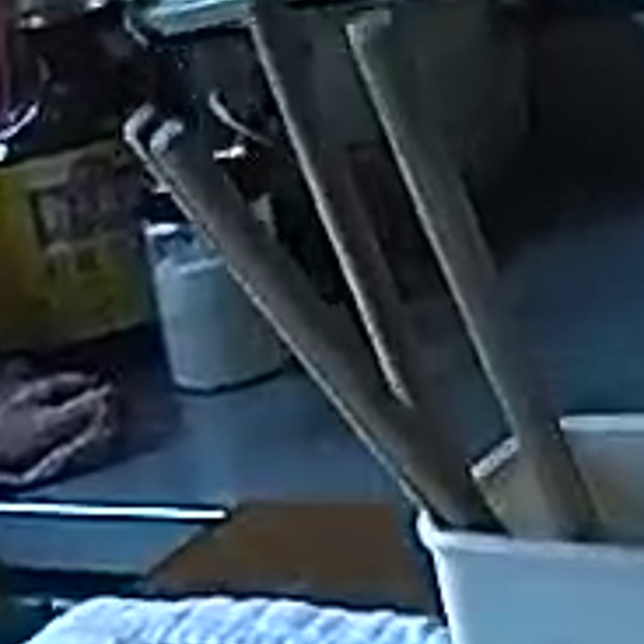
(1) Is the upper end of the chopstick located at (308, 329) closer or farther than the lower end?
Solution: closer
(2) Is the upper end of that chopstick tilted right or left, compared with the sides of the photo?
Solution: left
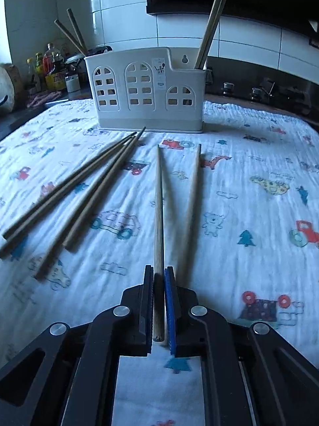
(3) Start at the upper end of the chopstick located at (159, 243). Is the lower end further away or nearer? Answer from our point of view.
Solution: nearer
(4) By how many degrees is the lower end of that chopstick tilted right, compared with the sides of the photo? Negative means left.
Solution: 0
